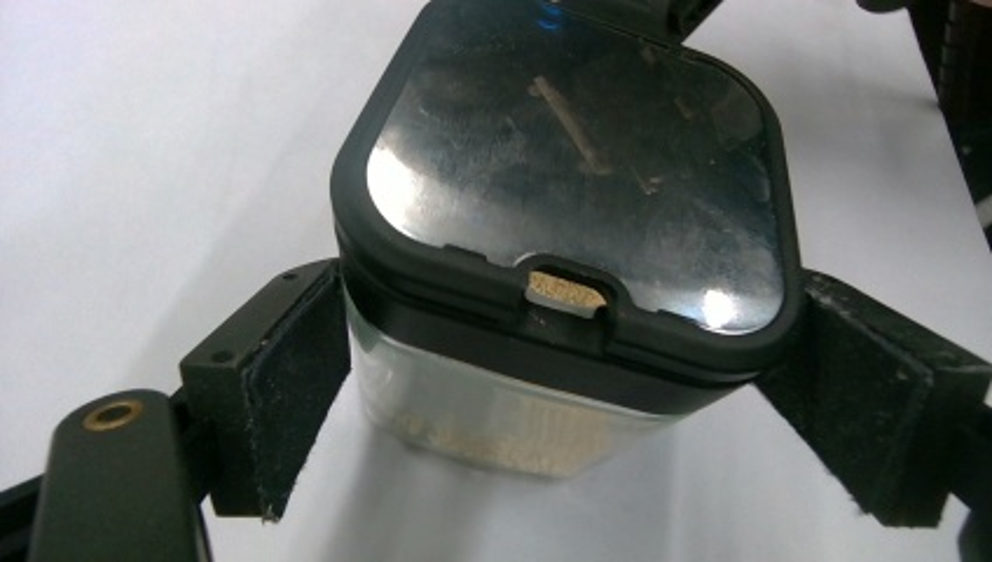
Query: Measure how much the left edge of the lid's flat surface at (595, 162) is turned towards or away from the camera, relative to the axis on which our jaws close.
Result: 10 deg towards.
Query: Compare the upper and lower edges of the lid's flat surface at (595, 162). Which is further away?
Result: Upper.
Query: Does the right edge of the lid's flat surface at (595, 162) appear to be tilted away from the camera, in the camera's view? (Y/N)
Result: Y
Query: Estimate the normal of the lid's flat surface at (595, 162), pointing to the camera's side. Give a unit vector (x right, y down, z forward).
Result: x=0.17, y=-0.49, z=-0.86
